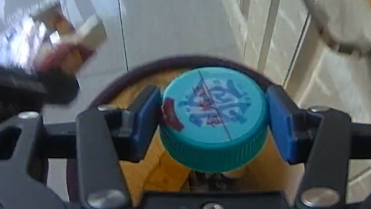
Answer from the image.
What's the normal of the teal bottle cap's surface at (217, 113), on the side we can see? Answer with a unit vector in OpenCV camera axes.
x=-0.10, y=-0.61, z=-0.79
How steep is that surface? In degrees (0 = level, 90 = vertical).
15°
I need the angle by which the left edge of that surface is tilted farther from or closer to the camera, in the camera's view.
farther from the camera by 3°
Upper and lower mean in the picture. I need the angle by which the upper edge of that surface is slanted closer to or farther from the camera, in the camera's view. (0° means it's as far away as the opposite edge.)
farther from the camera by 36°
